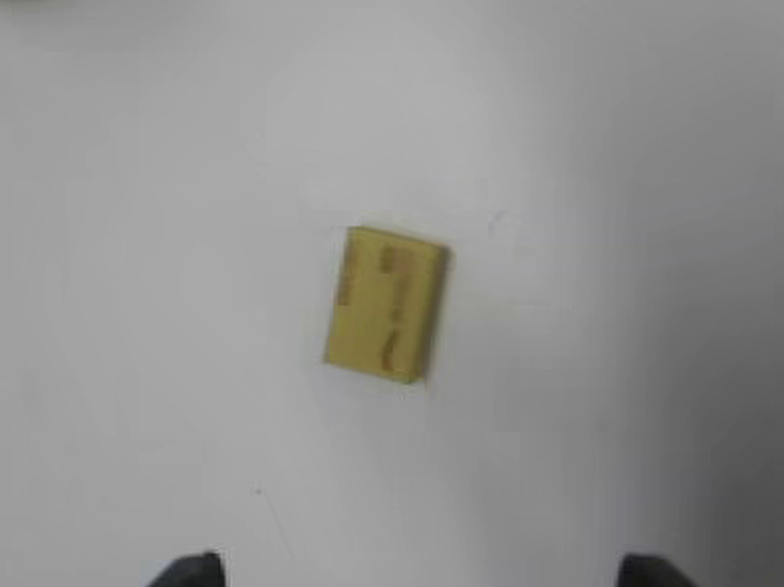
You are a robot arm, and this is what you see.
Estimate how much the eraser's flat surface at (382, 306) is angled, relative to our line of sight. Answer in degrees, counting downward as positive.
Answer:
4
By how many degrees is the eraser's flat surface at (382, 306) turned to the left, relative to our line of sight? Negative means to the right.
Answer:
14
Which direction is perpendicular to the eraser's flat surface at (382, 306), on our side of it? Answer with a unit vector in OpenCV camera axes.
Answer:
x=-0.24, y=0.05, z=-0.97
